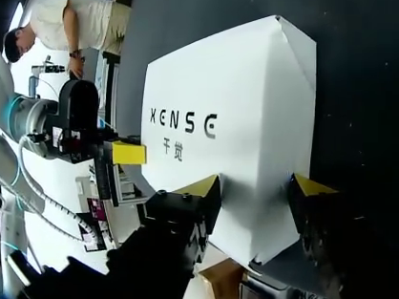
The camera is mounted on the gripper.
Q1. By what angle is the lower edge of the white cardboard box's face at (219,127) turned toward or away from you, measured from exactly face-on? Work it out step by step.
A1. Normal (right, down, forward): x=-0.84, y=0.07, z=-0.54
Result: 0°

